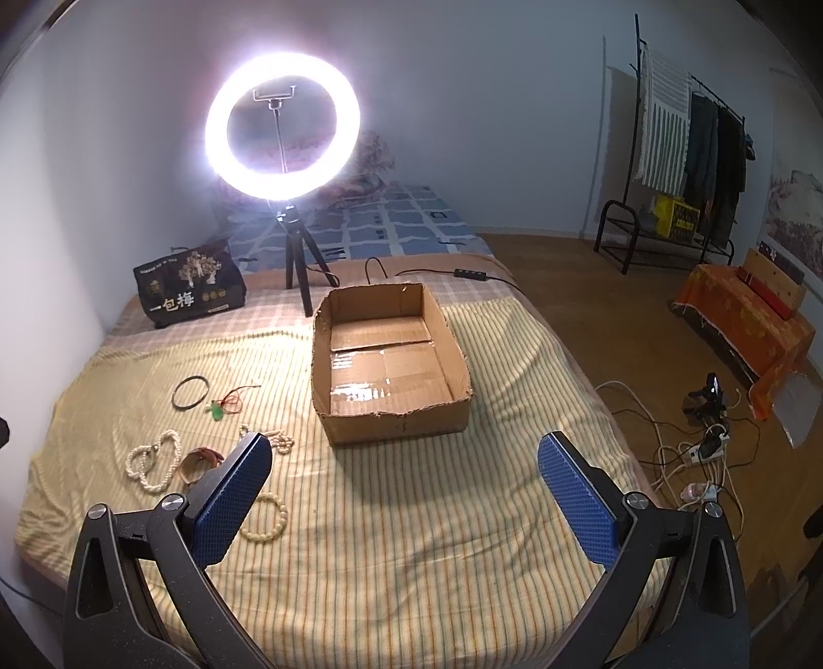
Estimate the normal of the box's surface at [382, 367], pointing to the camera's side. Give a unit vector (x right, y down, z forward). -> (0.01, -0.80, -0.60)
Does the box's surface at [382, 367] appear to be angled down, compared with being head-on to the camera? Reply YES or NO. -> NO
